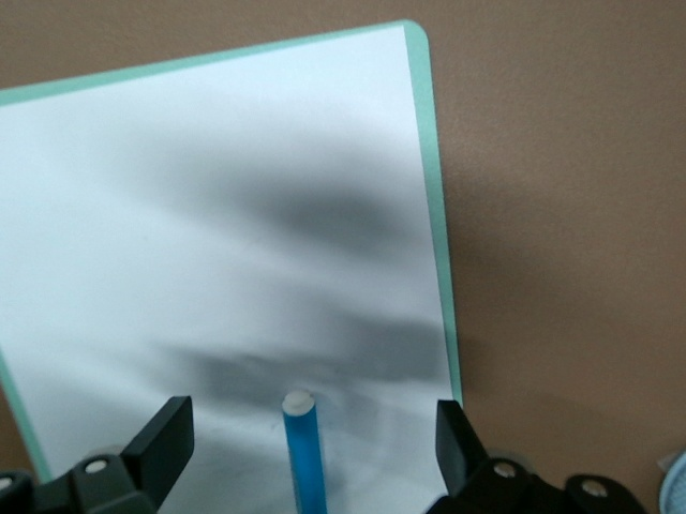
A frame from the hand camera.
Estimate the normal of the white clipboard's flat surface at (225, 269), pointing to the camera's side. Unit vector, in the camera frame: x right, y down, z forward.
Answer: [-0.02, 0.24, -0.97]
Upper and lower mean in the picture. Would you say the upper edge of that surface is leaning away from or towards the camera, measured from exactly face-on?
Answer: Towards
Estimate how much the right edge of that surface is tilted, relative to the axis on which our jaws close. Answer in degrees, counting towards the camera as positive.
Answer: 2
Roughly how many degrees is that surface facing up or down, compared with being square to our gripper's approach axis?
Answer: Down by 7°
